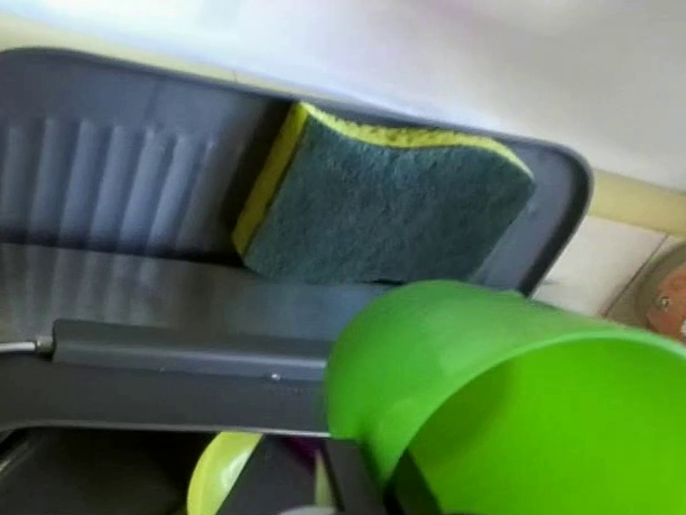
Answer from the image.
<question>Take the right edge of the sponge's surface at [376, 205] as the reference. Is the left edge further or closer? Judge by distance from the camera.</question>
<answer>Closer</answer>
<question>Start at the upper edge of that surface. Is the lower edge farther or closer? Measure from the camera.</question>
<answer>Farther</answer>
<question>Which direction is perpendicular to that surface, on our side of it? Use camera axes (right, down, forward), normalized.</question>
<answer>x=0.34, y=0.58, z=-0.74</answer>
